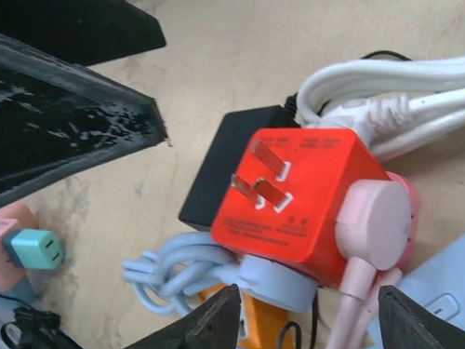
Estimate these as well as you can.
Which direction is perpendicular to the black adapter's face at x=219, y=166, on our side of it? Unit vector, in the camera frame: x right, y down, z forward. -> [-0.68, -0.44, -0.59]
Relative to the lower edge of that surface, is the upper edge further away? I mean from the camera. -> yes
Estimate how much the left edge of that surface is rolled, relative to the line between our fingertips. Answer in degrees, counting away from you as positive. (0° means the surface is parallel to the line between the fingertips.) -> 33
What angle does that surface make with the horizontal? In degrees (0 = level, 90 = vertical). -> 15 degrees
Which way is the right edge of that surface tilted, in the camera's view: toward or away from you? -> toward me
